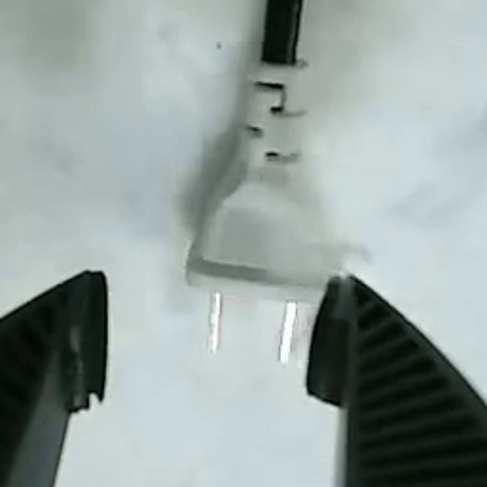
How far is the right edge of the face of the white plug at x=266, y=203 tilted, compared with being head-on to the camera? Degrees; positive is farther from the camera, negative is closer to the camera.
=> 4
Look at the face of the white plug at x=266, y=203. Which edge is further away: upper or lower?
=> Lower.
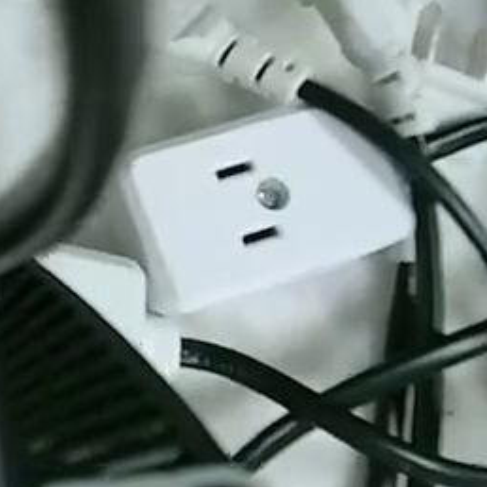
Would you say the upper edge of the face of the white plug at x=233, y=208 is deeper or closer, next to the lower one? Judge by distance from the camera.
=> Deeper.
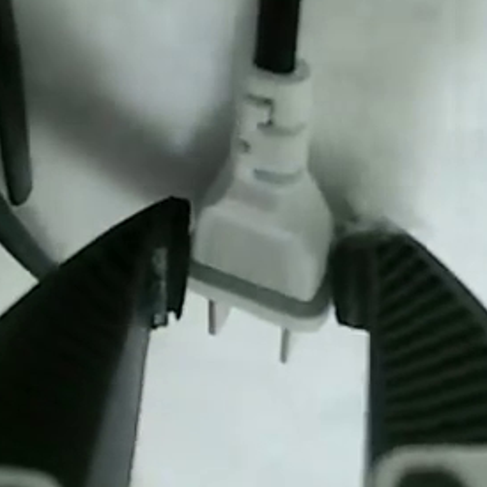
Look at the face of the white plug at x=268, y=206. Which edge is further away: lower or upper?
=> Lower.
